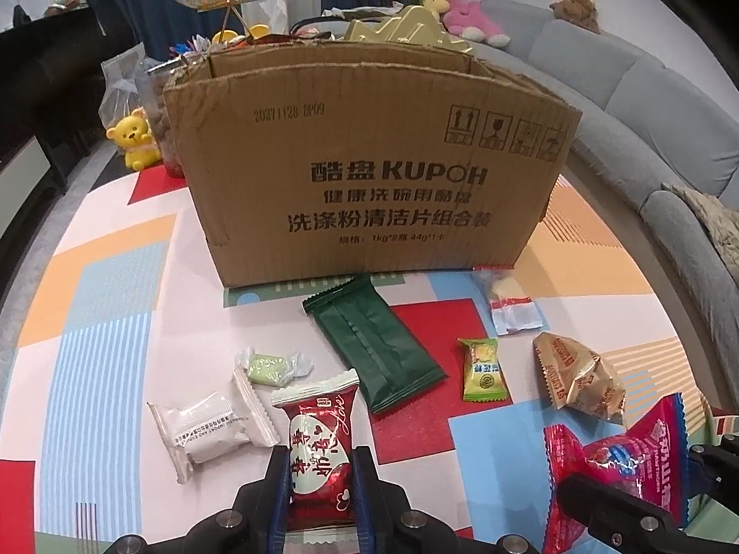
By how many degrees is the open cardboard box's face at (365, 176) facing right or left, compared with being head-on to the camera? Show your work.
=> Normal (right, down, forward): (0.19, 0.73, -0.65)
Result: right by 13°
